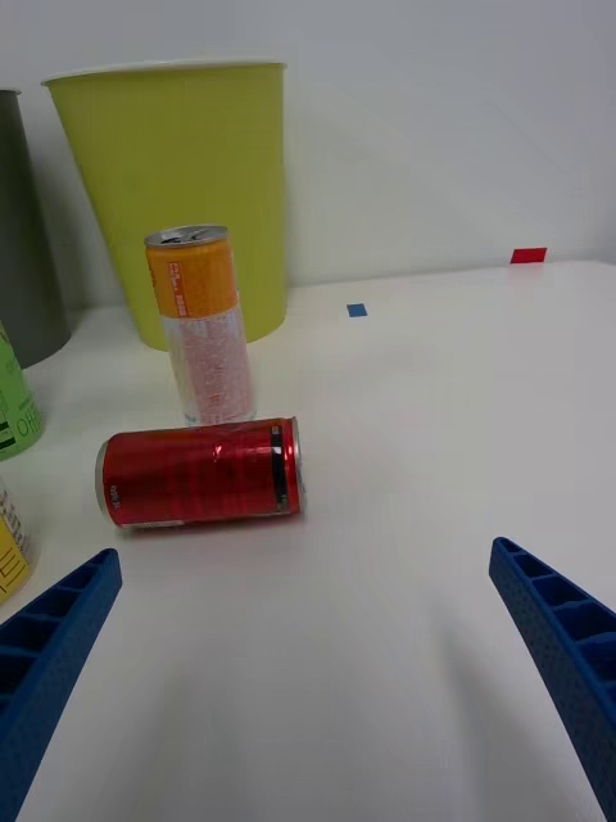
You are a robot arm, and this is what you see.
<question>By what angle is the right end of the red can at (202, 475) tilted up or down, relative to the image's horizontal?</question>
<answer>5° up</answer>
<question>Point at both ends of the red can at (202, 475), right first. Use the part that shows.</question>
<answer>(302, 466) and (95, 485)</answer>
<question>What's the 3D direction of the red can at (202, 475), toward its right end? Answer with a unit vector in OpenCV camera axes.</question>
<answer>[1.00, -0.10, 0.00]</answer>
